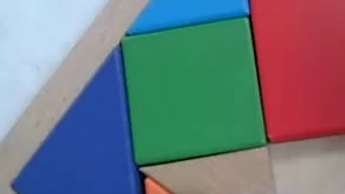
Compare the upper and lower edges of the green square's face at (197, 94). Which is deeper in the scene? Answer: upper
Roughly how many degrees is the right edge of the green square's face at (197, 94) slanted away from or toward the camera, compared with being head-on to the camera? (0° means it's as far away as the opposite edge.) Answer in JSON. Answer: {"direction": "toward", "degrees": 11}
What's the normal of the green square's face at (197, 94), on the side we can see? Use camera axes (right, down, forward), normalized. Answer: x=-0.23, y=-0.15, z=-0.96
